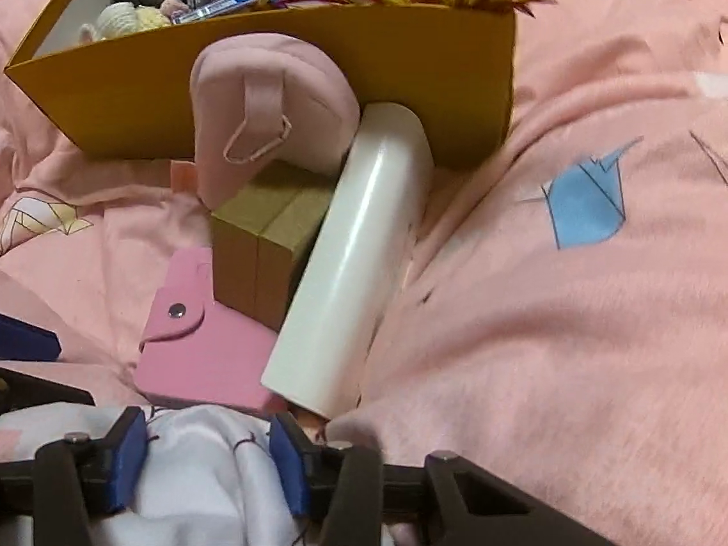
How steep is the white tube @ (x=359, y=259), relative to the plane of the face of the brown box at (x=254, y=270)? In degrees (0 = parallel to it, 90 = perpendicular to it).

61°.

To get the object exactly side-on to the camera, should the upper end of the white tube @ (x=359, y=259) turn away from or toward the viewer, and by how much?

Turn it 24° toward the viewer.

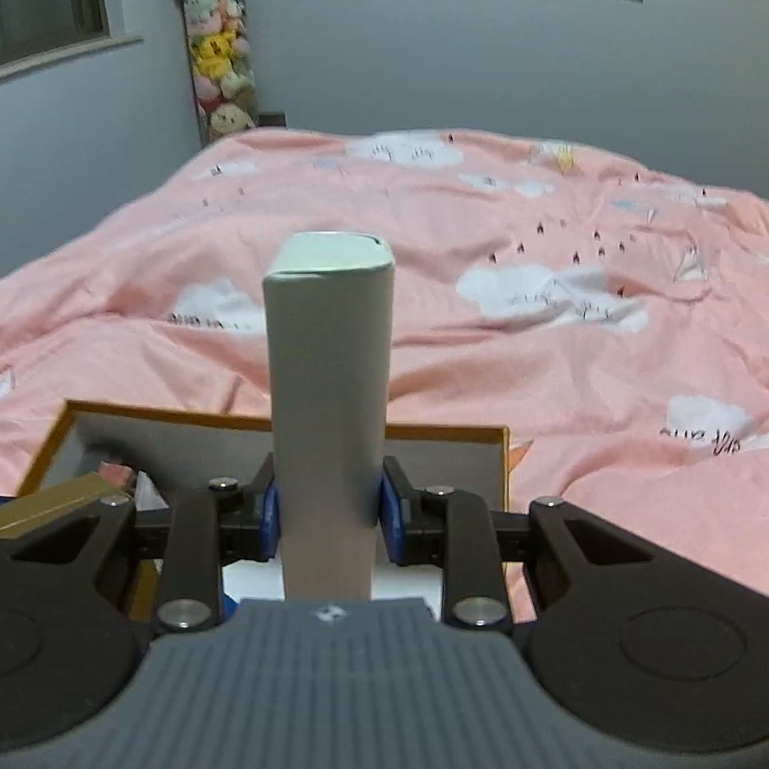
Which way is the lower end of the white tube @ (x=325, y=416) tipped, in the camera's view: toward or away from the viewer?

Away.

